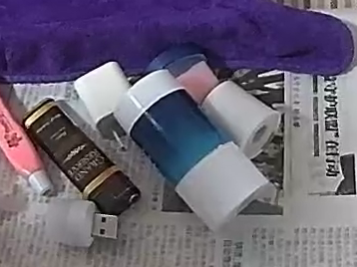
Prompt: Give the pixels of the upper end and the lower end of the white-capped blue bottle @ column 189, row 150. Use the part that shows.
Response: column 131, row 85 and column 249, row 213

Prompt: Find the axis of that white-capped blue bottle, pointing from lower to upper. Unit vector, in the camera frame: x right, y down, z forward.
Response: [-0.65, -0.72, 0.23]

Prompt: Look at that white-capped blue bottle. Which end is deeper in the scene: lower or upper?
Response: The upper end.

